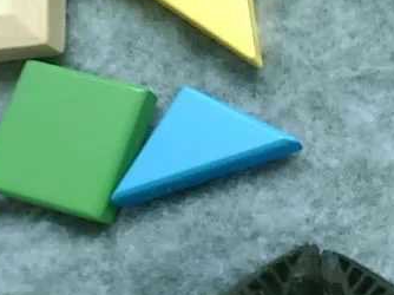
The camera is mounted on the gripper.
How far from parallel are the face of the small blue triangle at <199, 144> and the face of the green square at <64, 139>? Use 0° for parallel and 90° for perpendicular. 3 degrees
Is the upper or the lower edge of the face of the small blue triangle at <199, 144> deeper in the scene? upper
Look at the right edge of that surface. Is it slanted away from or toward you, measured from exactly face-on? toward
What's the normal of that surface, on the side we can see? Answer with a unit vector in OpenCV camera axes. x=-0.34, y=-0.23, z=-0.91
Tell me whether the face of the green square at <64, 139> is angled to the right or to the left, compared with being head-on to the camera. left
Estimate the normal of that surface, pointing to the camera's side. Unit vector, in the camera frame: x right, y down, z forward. x=-0.31, y=-0.21, z=-0.93
